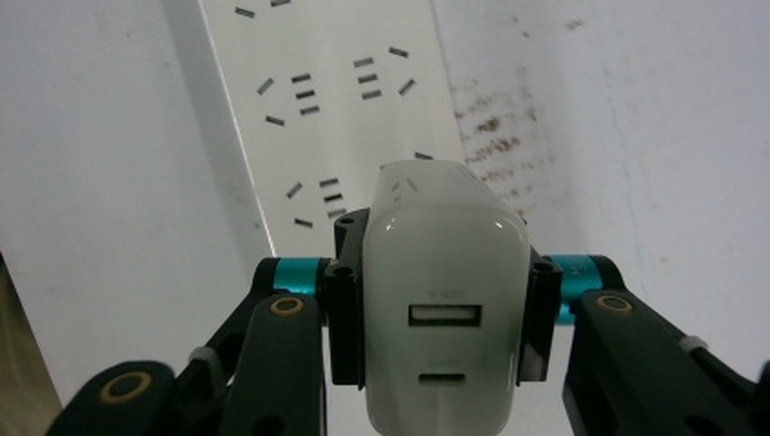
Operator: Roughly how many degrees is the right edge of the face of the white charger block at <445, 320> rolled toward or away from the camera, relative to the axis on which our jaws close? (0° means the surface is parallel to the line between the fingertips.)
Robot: toward by 1 degree
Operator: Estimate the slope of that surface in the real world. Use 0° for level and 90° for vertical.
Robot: 8 degrees
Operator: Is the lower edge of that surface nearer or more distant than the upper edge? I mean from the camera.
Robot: more distant
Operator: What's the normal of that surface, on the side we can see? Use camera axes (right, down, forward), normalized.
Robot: [0.00, 0.27, -0.96]
